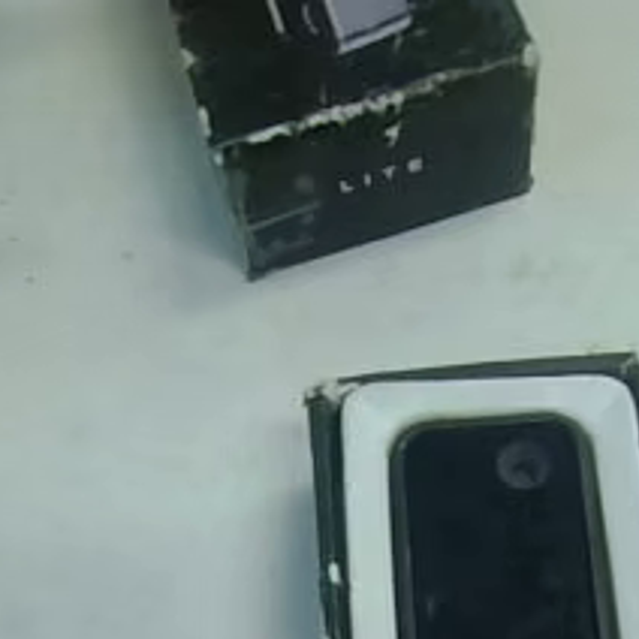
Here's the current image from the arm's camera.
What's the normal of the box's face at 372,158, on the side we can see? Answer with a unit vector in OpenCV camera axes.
x=0.20, y=0.66, z=-0.73
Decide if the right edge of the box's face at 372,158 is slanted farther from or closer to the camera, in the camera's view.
Farther
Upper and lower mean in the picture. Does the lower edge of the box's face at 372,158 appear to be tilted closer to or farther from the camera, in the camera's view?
Farther
